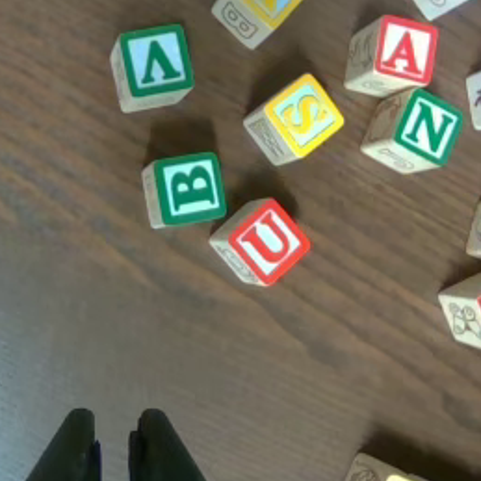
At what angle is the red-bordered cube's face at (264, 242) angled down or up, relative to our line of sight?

0 degrees

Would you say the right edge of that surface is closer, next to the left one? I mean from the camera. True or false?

False

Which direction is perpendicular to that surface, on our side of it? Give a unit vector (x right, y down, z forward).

(0.32, 0.00, -0.95)

